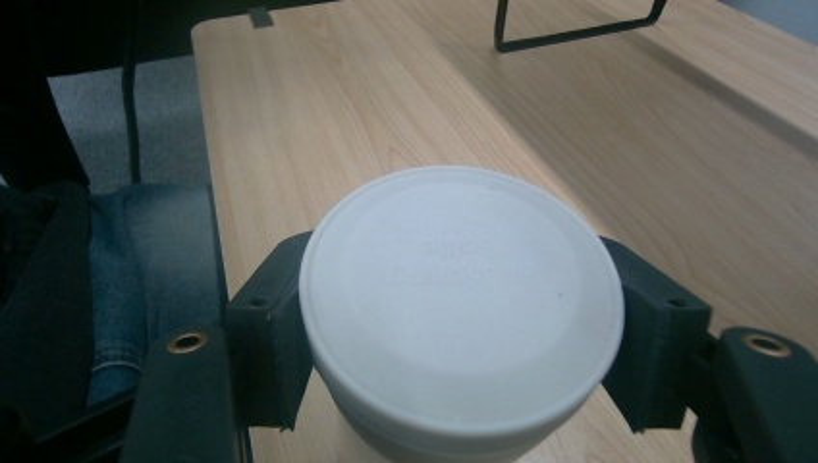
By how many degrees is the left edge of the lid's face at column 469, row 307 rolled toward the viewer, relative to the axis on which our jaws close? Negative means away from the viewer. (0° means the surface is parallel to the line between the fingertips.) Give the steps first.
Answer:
Normal (right, down, forward): x=0.02, y=-0.65, z=-0.76
Line between the fingertips: x=1.00, y=0.01, z=0.01
Result: 1
